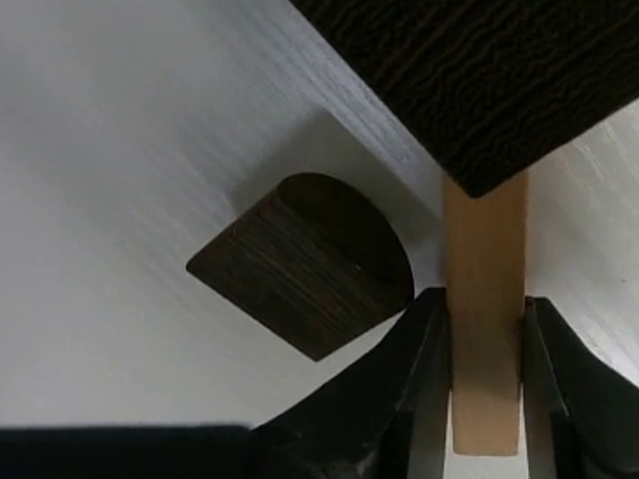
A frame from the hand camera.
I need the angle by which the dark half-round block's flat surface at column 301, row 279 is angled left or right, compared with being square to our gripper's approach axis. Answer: 2 deg left
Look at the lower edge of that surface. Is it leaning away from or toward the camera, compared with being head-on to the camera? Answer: away
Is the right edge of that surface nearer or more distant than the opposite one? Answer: nearer
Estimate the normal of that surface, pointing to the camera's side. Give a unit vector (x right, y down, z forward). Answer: [-0.22, 0.59, -0.78]
